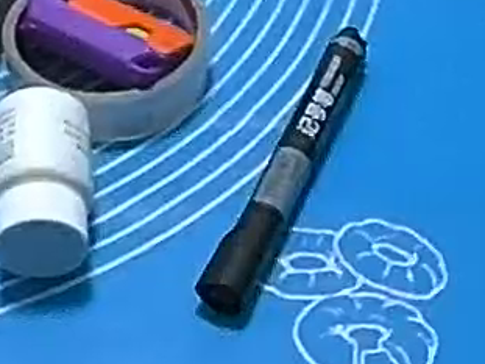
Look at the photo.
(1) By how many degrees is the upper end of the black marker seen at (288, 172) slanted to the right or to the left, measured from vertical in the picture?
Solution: 27 degrees right.
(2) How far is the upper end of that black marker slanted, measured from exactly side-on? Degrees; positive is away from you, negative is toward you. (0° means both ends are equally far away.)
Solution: 40
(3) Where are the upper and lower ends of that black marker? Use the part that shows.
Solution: (359, 30) and (215, 313)
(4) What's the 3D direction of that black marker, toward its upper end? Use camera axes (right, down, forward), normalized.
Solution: (0.38, -0.69, 0.61)
